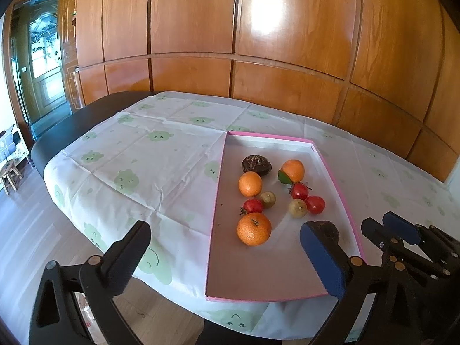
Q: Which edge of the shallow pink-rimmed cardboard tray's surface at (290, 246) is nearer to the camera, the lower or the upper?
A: lower
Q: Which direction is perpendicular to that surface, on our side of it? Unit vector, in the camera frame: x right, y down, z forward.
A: x=0.07, y=-0.74, z=-0.66
